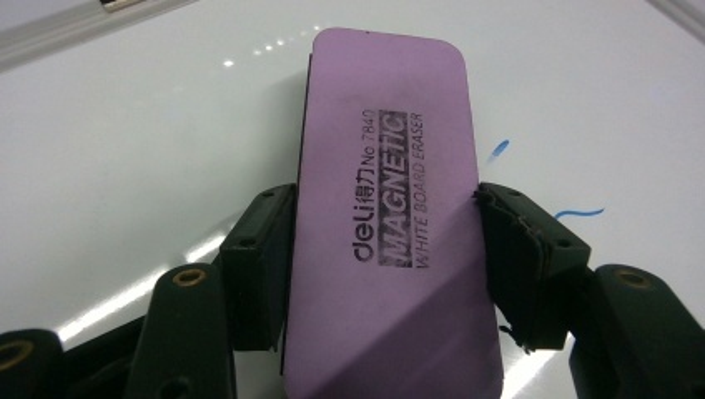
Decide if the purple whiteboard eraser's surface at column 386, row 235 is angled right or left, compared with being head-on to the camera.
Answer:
right
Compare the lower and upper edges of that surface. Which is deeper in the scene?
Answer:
the upper edge
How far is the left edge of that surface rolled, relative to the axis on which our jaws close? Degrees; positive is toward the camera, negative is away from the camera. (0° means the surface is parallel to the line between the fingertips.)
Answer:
6
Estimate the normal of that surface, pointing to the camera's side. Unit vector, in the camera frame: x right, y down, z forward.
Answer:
x=0.11, y=-0.38, z=-0.92
